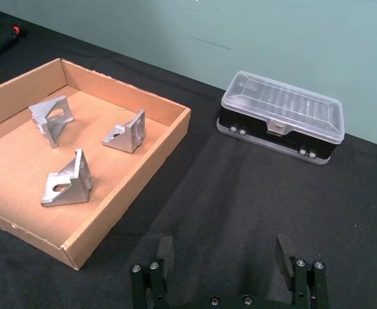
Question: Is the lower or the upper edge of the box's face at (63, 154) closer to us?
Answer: The lower edge

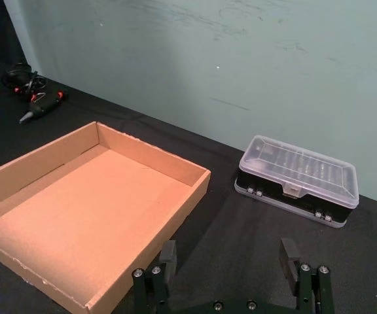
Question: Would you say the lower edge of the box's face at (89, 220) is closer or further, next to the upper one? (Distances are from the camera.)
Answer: Closer

